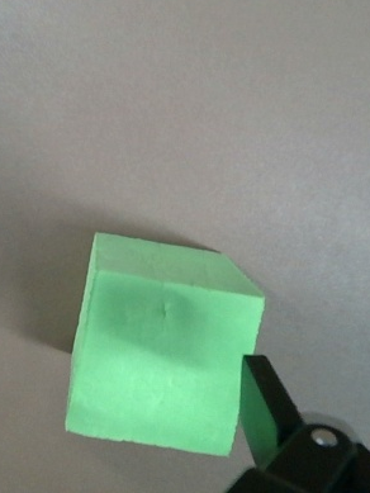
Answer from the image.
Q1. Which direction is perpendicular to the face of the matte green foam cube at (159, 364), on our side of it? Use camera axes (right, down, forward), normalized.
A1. [0.13, 0.23, -0.96]

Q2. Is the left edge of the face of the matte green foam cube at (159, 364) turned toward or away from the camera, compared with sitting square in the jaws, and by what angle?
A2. 1° toward the camera

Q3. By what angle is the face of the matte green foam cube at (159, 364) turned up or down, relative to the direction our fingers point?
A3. 2° down

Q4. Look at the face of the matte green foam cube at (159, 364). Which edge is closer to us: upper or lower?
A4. the upper edge

